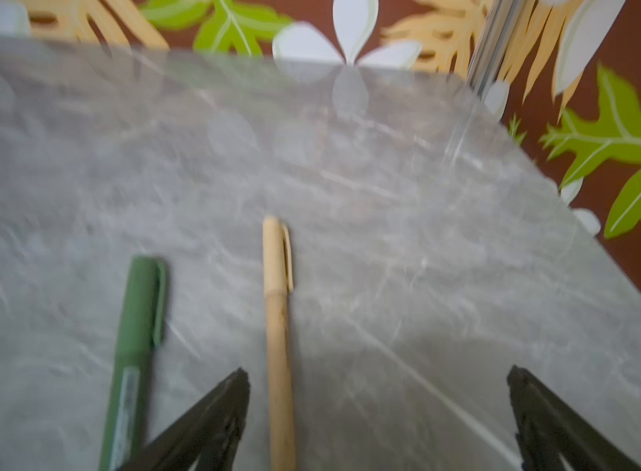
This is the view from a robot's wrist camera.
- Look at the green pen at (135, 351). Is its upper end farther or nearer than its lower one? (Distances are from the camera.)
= Farther
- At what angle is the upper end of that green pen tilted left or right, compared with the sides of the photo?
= 9° right
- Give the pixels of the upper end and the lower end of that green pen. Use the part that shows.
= (150, 256) and (116, 469)
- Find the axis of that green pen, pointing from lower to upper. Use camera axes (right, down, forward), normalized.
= [-0.21, -0.76, 0.61]
